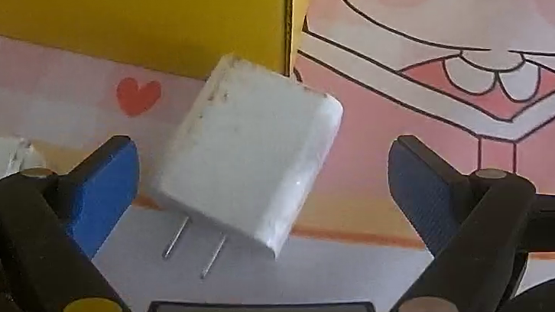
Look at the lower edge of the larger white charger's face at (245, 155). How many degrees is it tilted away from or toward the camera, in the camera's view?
toward the camera by 20 deg

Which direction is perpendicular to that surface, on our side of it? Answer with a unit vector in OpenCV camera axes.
x=0.02, y=-0.34, z=-0.94

